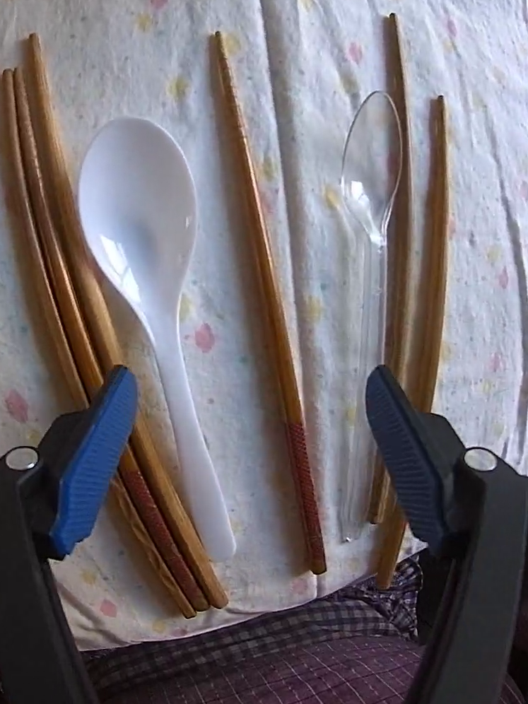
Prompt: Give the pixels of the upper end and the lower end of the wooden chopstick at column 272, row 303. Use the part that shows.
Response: column 218, row 31 and column 321, row 573

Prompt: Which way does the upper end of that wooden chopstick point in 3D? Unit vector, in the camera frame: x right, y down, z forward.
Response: (-0.19, -0.95, -0.25)

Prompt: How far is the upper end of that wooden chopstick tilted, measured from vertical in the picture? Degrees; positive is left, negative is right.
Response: 11

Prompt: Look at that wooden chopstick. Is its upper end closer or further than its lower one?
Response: closer

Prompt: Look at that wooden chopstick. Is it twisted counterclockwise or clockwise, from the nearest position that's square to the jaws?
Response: counterclockwise

